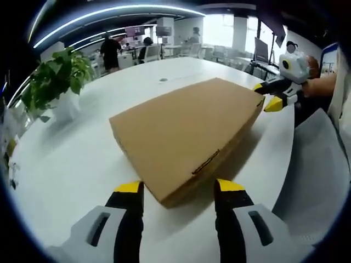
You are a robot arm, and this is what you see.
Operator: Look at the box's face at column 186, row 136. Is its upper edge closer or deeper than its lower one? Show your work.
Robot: Normal (right, down, forward): (-0.04, -0.69, -0.72)
Result: deeper
